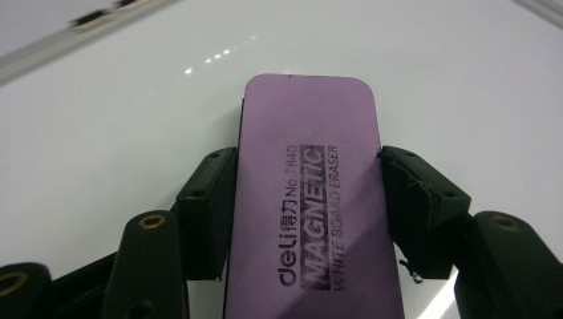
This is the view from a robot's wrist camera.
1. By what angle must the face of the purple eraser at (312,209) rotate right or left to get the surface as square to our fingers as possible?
Turn it 4 degrees left.
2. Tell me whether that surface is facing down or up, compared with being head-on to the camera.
Up.
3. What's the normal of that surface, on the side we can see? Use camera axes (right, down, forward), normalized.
x=0.06, y=-0.43, z=-0.90
